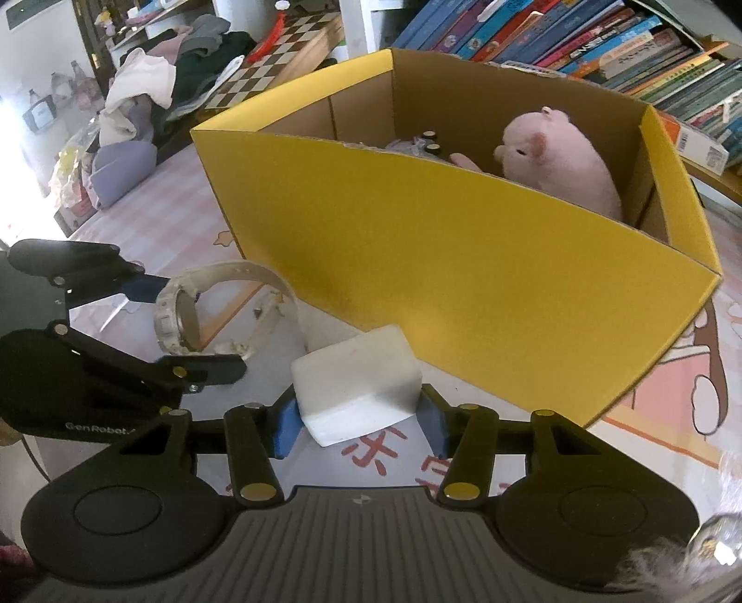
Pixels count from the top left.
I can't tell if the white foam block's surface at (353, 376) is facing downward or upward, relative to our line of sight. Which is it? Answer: Upward.
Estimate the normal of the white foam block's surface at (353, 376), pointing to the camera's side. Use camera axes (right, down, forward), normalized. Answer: (-0.09, -0.60, -0.79)
